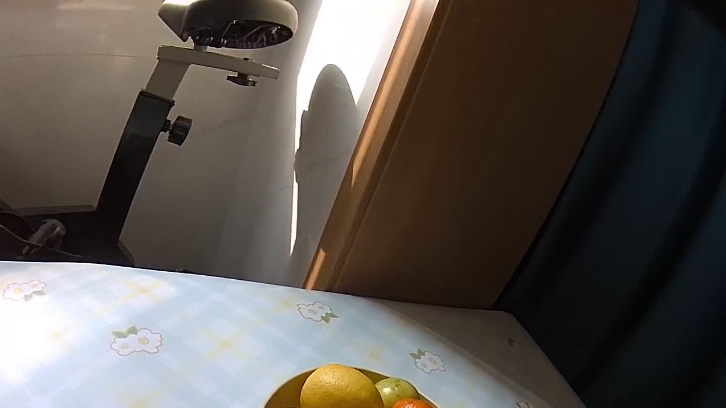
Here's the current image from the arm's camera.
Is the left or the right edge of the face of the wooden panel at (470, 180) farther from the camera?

the right edge

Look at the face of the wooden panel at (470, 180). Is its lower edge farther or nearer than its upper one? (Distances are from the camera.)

farther

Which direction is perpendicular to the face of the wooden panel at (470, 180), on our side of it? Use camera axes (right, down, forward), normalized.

(0.39, 0.42, -0.82)

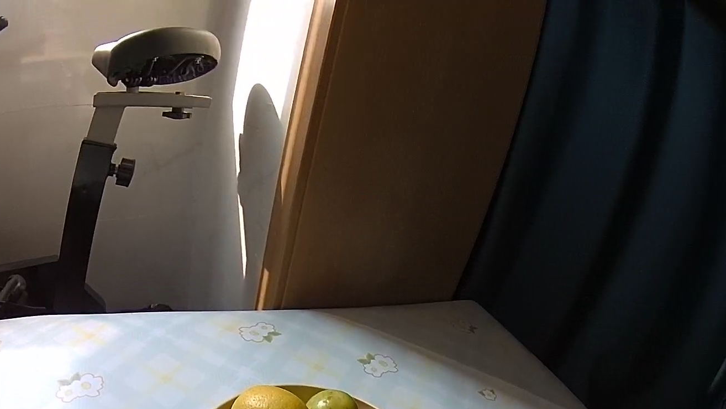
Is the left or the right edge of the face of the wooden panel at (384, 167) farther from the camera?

the right edge

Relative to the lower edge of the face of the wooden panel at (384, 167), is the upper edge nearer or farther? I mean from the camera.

nearer

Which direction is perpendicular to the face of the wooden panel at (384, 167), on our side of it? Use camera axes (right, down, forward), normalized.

(0.48, 0.35, -0.81)

